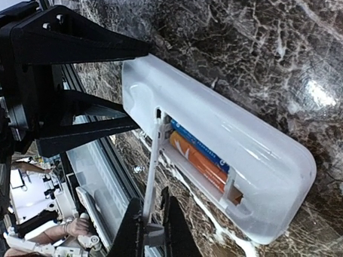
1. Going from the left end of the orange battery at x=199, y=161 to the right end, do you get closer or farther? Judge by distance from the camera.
closer
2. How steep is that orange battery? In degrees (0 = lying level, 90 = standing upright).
0 degrees
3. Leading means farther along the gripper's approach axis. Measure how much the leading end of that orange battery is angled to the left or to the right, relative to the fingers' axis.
31 degrees to the left
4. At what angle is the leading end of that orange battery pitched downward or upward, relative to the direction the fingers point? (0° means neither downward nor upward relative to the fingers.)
0 degrees
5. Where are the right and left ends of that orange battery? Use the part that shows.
x=228, y=186 and x=170, y=134
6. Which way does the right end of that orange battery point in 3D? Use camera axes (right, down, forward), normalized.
[0.56, 0.51, -0.65]
